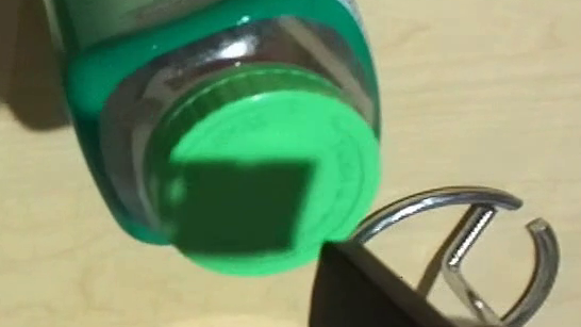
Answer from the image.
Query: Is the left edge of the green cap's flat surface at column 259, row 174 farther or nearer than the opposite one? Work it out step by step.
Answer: Normal (right, down, forward): (0.31, 0.48, -0.82)
Result: nearer
